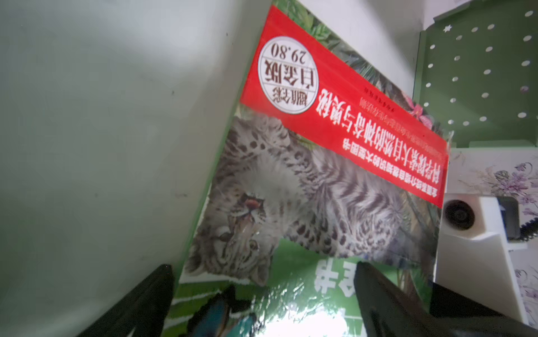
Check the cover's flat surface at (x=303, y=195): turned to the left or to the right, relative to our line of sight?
To the right.
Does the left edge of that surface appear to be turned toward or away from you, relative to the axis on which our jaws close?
Toward me.
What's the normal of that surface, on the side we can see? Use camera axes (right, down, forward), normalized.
[0.42, -0.01, -0.91]
